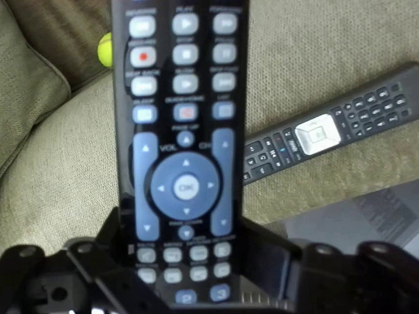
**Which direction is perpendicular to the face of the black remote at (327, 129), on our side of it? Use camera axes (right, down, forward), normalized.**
x=-0.02, y=0.30, z=-0.96

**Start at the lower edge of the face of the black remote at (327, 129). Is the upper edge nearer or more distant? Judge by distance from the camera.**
Nearer.

